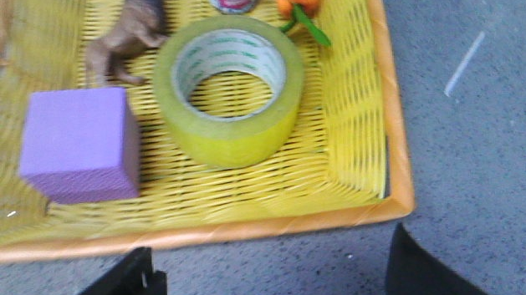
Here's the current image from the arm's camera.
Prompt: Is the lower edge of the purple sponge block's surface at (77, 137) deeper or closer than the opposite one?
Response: Closer

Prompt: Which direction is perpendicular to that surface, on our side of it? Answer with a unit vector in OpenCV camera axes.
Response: x=0.04, y=-0.44, z=-0.90

